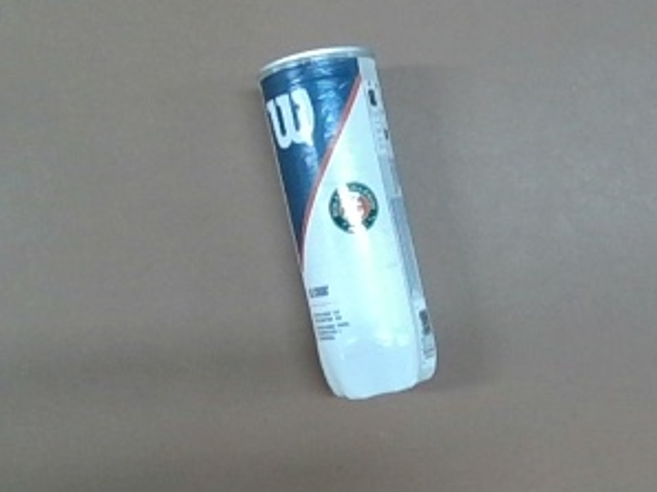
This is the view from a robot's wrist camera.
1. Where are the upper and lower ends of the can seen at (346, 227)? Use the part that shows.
(316, 50) and (376, 395)
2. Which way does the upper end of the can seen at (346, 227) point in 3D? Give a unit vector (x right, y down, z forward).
(-0.17, -0.99, 0.02)
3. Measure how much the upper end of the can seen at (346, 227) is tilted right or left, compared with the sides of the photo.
10 deg left
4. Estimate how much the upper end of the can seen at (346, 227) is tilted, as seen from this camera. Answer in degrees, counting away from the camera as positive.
2
